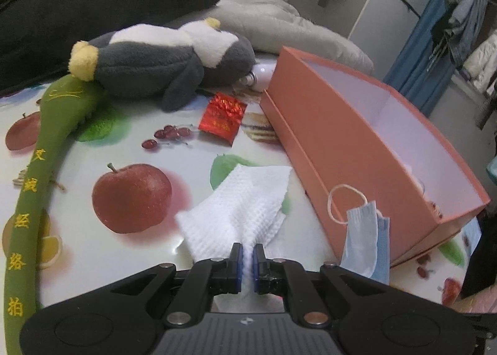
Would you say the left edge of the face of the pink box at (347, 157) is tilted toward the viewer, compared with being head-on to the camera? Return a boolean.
False

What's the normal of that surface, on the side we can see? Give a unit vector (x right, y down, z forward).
(-0.92, -0.02, -0.38)

